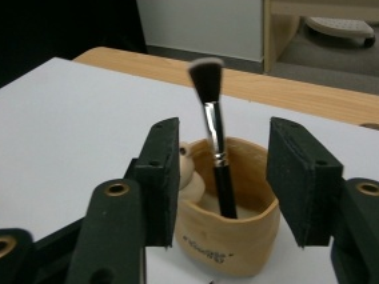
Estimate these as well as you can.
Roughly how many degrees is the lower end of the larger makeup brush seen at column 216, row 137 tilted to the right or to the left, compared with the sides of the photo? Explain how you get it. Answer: Ends: lower column 230, row 218; upper column 203, row 58
Result: 10 degrees right
